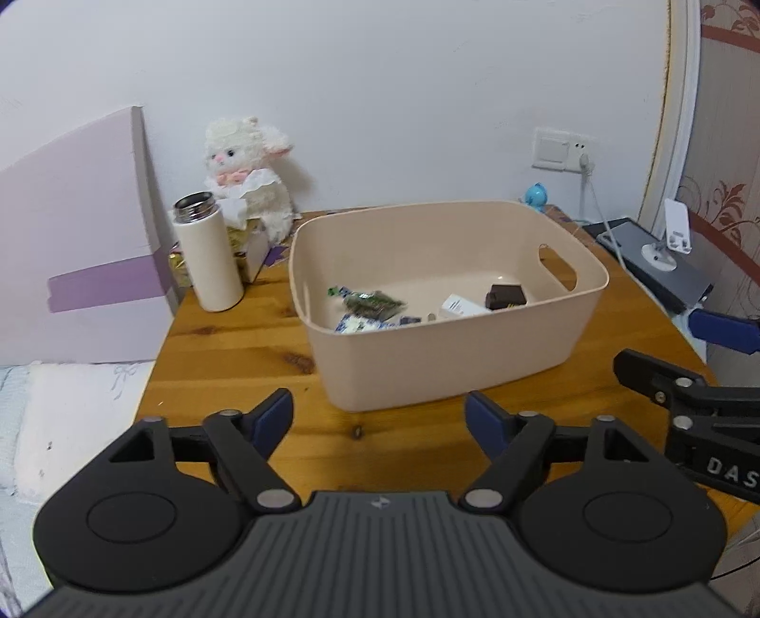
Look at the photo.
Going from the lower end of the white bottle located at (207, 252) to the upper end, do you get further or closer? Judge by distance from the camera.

closer

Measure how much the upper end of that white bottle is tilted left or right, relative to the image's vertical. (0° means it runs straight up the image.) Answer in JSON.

{"direction": "left", "degrees": 15}

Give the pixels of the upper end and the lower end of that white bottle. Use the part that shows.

(193, 194) and (223, 310)

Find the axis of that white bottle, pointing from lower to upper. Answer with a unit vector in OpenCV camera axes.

x=0.01, y=-0.78, z=-0.62

